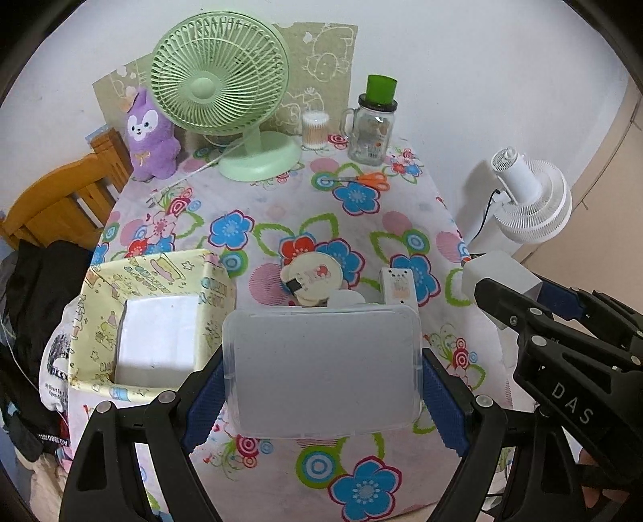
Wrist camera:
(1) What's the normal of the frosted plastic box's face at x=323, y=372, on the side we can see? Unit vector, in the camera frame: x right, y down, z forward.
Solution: [0.04, -0.29, -0.96]
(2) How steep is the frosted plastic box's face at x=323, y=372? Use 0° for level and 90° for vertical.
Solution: 16 degrees
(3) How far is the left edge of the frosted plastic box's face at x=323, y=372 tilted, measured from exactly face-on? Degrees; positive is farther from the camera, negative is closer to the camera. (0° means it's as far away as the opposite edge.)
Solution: -3
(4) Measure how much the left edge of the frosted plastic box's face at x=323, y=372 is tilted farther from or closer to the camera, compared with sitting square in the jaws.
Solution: closer by 2 degrees
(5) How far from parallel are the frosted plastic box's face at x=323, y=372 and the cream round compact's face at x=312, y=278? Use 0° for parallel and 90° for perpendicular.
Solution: 16 degrees
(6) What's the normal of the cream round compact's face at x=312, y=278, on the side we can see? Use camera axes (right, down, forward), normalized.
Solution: [0.05, -0.53, -0.85]
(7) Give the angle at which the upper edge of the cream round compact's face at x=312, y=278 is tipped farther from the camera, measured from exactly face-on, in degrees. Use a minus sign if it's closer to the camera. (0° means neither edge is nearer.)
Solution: 28
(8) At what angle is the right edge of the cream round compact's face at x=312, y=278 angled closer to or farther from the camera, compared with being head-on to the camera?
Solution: farther by 1 degree
